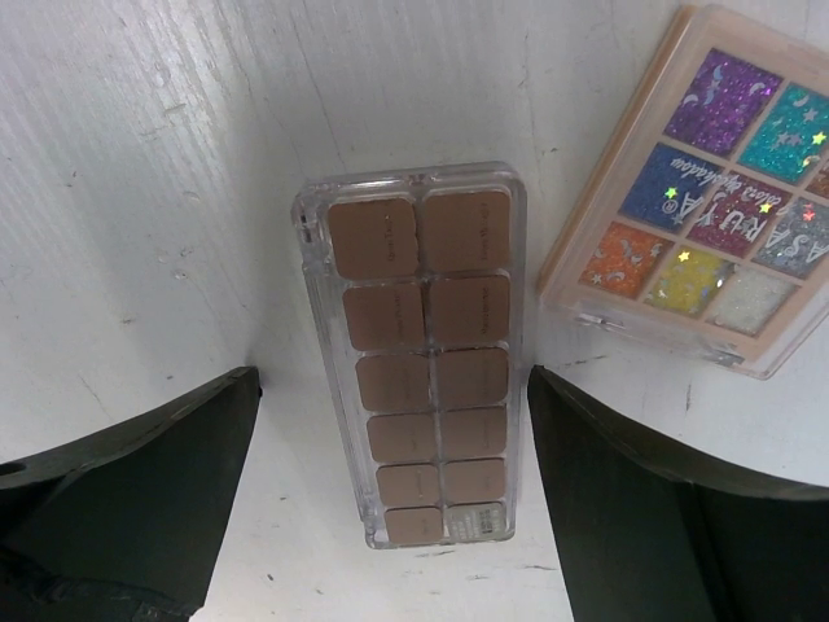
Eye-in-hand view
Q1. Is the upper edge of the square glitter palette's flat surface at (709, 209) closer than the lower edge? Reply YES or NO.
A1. YES

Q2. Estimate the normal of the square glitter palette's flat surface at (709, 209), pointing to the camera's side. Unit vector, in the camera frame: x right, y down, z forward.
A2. (0.03, 0.53, -0.84)

